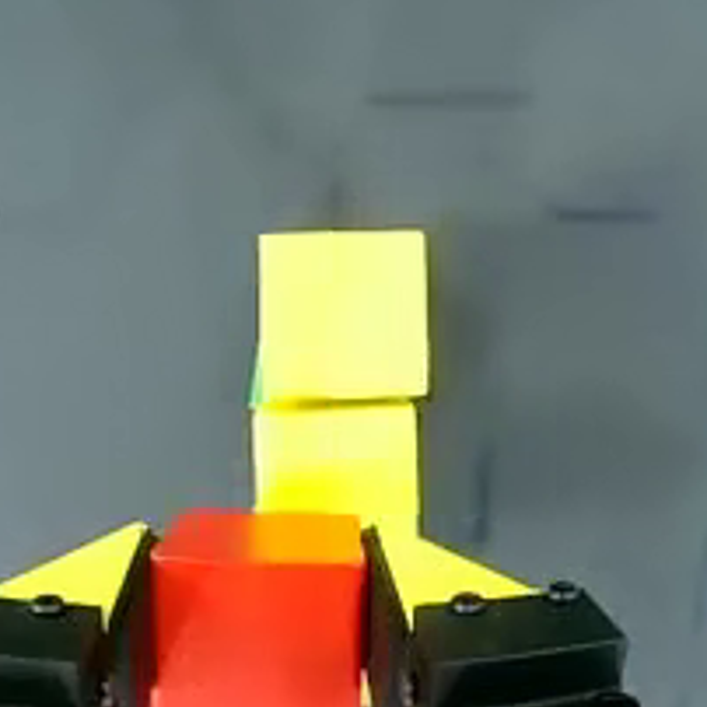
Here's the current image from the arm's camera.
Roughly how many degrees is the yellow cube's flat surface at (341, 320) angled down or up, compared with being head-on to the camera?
Down by 4 degrees.

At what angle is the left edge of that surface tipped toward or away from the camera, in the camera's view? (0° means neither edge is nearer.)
Toward by 1 degree.

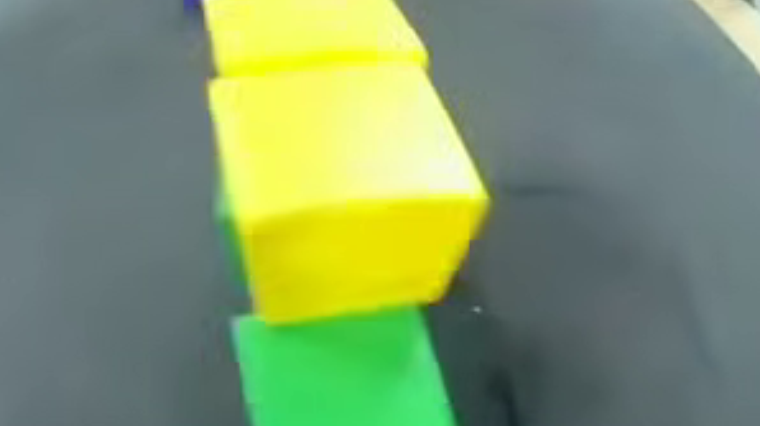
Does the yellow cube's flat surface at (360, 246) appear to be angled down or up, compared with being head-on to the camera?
Down.

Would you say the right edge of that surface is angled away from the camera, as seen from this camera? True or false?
True.

